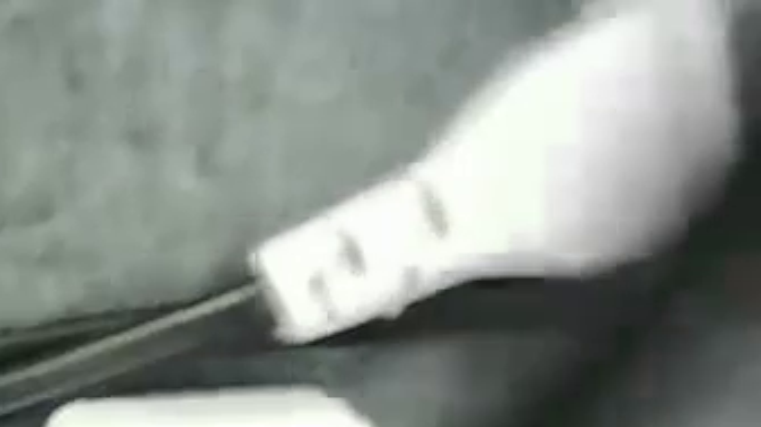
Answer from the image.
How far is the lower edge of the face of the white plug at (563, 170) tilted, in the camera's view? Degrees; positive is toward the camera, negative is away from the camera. -2
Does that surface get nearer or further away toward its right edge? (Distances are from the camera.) further away
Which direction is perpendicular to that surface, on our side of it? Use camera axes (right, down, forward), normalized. x=0.25, y=0.05, z=-0.97
